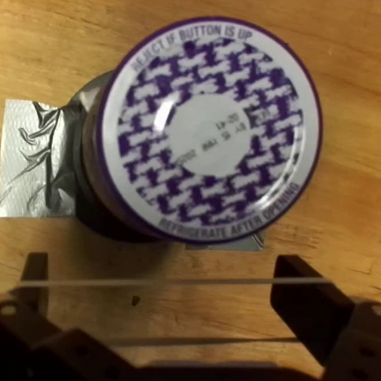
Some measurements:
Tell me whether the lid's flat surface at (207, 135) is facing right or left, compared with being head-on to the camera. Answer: right
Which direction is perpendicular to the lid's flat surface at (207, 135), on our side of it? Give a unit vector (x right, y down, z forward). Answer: x=0.27, y=0.04, z=-0.96
